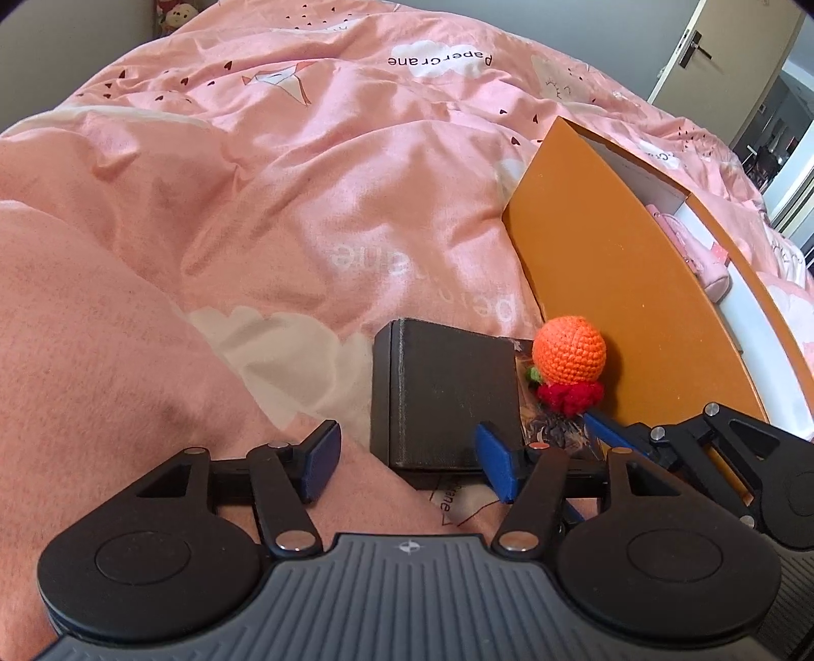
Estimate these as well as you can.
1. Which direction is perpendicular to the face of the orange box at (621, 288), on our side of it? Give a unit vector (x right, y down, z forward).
x=-0.96, y=-0.07, z=-0.28
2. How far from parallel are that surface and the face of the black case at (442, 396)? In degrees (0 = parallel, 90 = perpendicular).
82 degrees
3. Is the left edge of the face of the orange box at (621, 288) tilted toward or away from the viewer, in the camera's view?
away
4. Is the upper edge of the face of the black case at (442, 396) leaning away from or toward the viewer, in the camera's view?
away
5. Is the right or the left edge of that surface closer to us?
left
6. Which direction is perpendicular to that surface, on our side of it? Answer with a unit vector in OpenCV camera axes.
x=0.41, y=-0.39, z=-0.82
